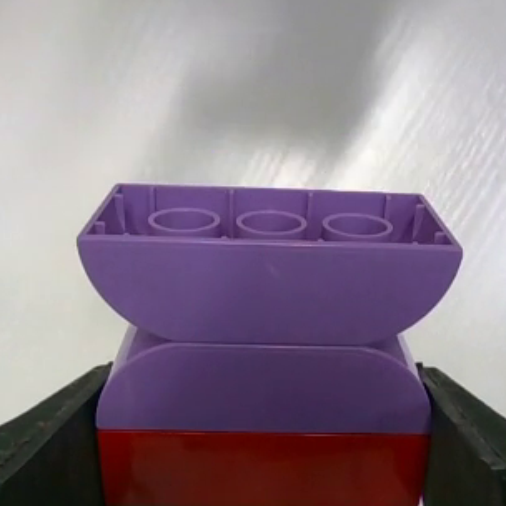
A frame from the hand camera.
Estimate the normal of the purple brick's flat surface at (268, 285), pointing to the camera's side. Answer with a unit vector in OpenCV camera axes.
[-0.02, 0.37, -0.93]
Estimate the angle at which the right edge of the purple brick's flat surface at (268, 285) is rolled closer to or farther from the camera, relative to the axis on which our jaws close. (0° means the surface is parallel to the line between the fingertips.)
2° farther from the camera
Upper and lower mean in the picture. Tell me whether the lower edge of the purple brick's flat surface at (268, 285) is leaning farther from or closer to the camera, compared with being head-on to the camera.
Farther from the camera
